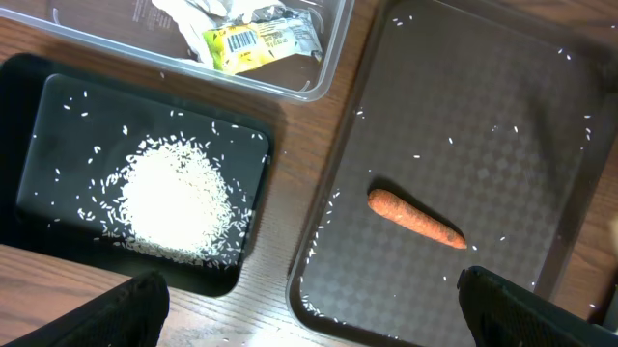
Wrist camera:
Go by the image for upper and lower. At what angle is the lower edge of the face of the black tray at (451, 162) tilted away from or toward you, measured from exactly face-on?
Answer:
2° away
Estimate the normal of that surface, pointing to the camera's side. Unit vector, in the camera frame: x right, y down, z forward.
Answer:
x=0.03, y=0.06, z=-1.00
